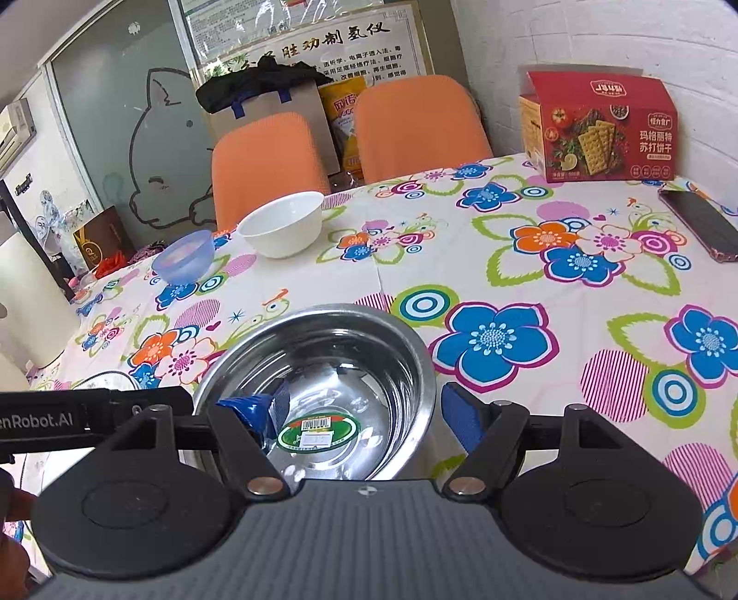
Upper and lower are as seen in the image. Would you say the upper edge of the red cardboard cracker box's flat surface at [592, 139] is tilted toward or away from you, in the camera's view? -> toward me
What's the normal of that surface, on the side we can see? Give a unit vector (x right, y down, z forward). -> [-0.19, 0.62, -0.77]
